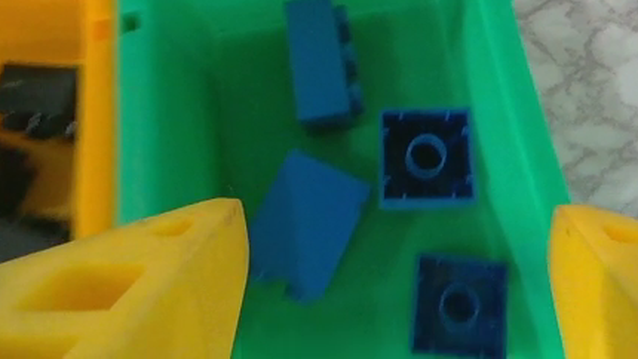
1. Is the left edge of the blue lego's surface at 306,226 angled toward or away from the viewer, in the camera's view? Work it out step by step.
Normal (right, down, forward): x=-0.15, y=-0.09, z=-0.98
Result: Away
